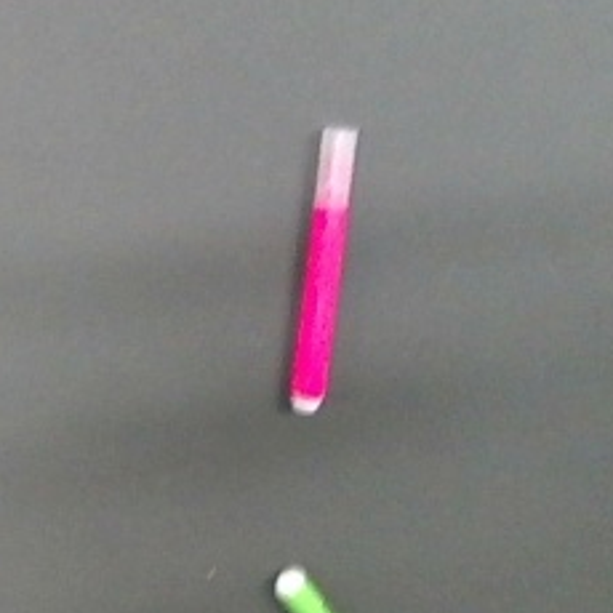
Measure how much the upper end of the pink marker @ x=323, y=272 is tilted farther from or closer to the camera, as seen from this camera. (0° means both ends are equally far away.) Closer by 9 deg.
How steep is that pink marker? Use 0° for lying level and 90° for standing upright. 2 deg.
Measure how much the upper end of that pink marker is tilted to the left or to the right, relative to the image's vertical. Right by 7 deg.
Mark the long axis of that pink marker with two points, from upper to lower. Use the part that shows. x=340, y=126 and x=306, y=414
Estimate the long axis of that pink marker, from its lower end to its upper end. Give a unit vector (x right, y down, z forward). (0.10, -0.98, -0.18)
